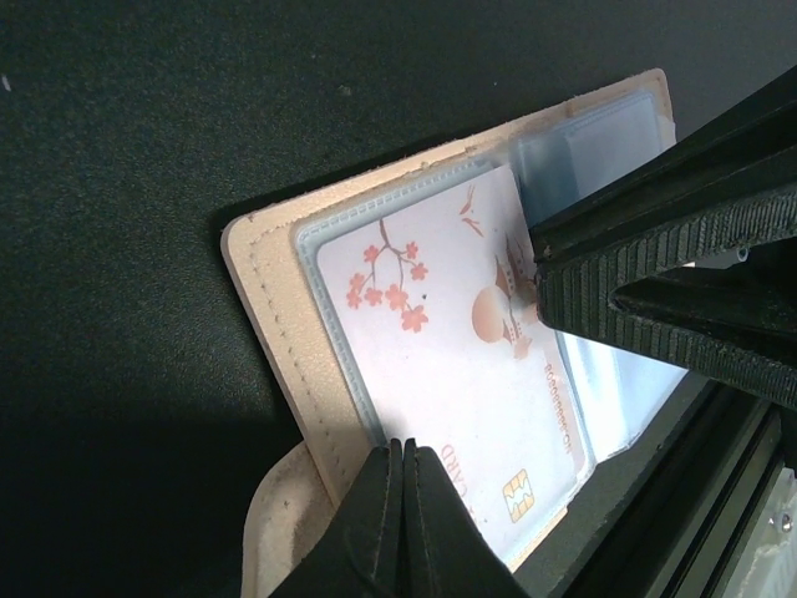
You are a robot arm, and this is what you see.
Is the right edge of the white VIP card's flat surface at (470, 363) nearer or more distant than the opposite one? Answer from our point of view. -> More distant
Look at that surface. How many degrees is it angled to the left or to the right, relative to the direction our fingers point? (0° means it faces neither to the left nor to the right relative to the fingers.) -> 39 degrees right
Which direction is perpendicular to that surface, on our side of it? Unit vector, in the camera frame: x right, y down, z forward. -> [0.59, 0.02, -0.81]
